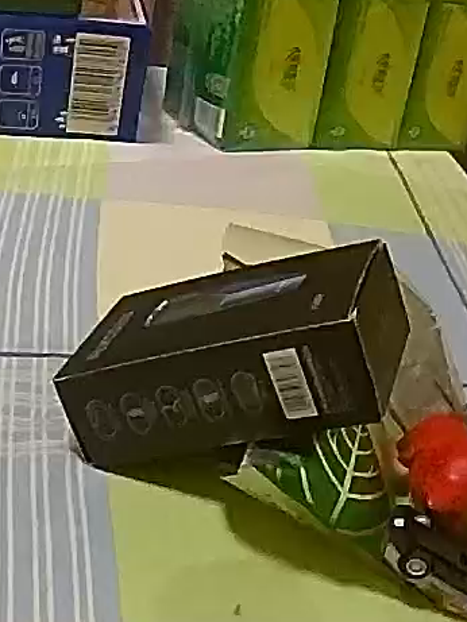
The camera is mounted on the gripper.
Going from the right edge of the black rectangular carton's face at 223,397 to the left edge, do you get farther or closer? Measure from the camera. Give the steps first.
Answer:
Normal (right, down, forward): (-0.28, 0.40, -0.87)
Result: Farther.
